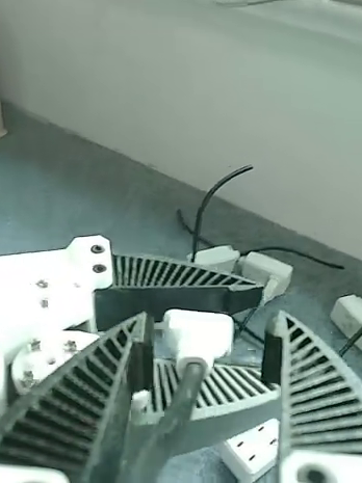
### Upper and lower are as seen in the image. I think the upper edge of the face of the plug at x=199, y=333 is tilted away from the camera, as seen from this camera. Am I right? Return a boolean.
true

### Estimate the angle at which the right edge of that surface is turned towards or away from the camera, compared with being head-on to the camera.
away by 3 degrees

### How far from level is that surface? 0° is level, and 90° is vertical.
17 degrees

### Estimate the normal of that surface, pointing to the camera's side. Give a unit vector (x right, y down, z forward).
[0.01, -0.90, -0.44]

